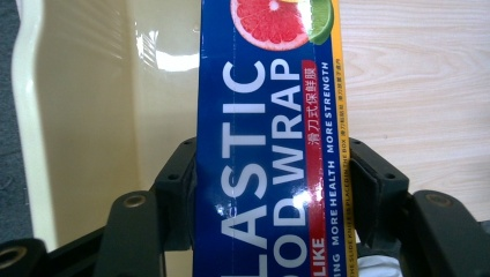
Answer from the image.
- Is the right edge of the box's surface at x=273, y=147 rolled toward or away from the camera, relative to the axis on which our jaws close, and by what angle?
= 1 degree away
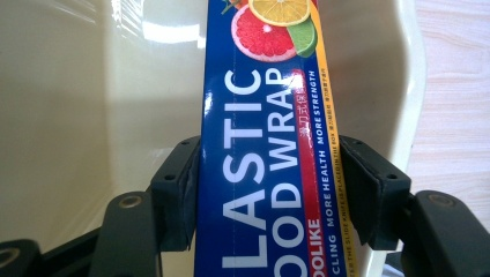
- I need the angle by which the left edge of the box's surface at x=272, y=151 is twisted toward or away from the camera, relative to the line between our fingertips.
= 3 degrees toward
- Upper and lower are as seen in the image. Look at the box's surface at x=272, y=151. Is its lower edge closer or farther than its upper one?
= Closer
